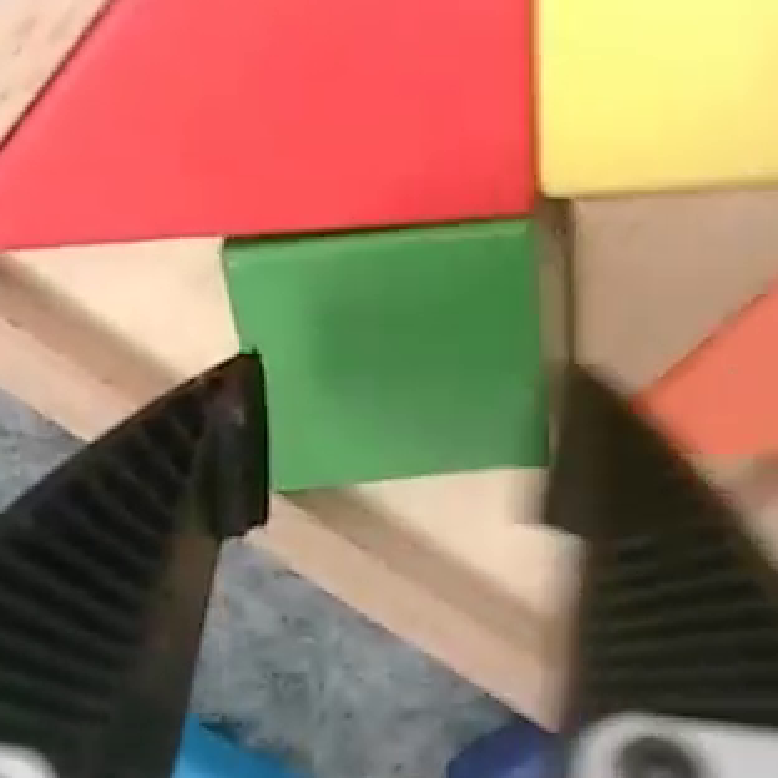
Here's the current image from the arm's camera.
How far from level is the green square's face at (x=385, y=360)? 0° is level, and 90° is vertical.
2°
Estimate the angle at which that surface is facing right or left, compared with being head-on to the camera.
0°
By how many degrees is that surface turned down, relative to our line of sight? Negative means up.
34
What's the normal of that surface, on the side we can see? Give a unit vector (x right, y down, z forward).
(0.00, 0.57, -0.82)
